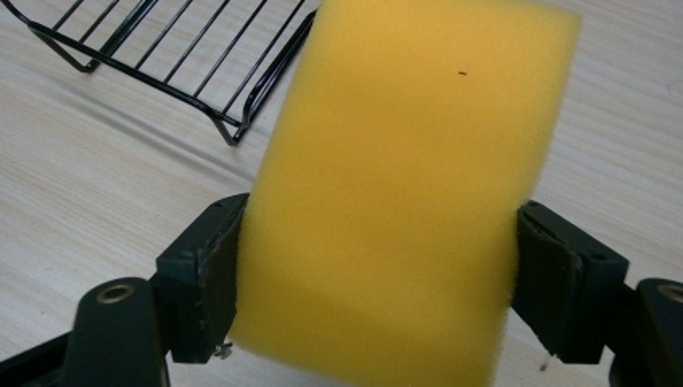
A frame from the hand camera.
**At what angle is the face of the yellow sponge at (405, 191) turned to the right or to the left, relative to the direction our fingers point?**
left by 1°

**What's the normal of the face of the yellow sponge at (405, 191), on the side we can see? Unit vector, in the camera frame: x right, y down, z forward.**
x=-0.01, y=-0.10, z=-1.00

